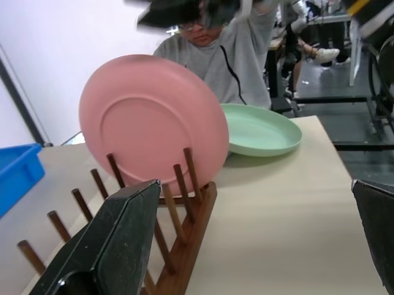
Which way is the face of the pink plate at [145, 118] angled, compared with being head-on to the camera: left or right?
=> Left
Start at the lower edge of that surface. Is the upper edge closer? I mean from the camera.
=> Yes
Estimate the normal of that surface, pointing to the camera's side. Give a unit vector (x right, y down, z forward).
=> x=-0.23, y=0.46, z=-0.86
